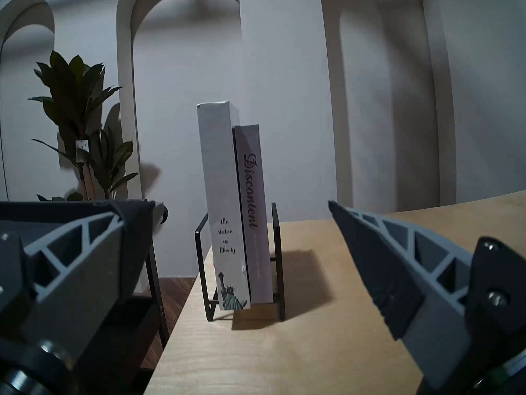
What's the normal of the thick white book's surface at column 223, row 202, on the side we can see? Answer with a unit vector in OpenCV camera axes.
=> x=0.06, y=0.27, z=-0.96
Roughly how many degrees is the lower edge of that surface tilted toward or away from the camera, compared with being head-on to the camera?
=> away by 16 degrees
